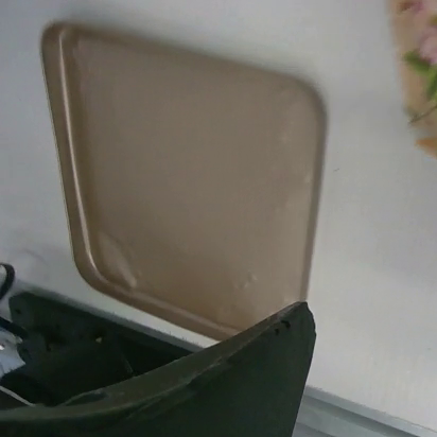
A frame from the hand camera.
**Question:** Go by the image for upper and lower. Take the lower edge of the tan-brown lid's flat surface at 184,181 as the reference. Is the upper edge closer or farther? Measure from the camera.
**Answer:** Closer.

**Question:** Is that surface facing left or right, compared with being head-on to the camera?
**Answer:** Left.

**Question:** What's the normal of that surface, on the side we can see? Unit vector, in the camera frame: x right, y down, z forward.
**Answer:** (-0.64, 0.26, -0.72)

